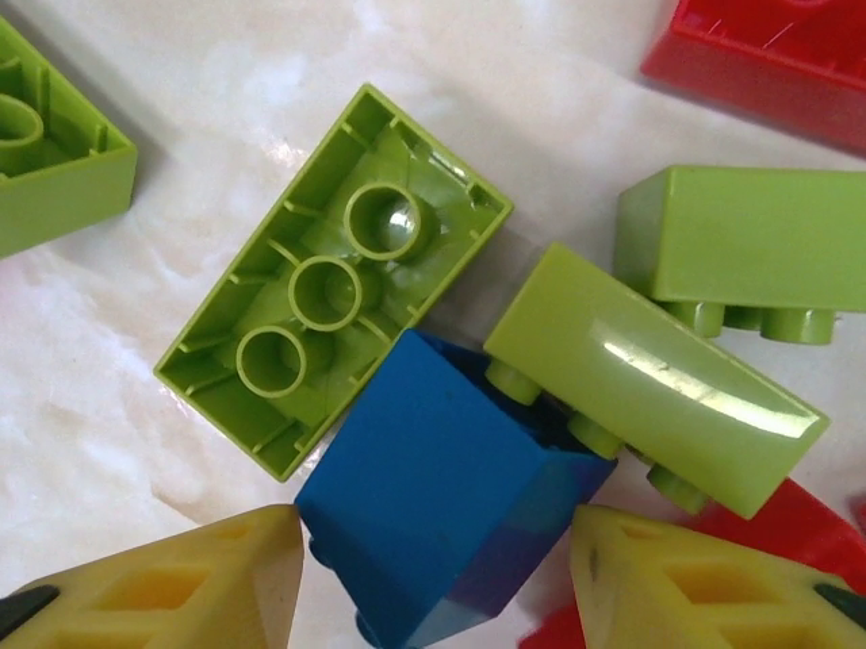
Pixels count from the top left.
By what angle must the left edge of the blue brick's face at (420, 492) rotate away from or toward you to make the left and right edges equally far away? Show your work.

Normal (right, down, forward): x=-0.46, y=-0.13, z=-0.88
Result: turn it toward me by 29°

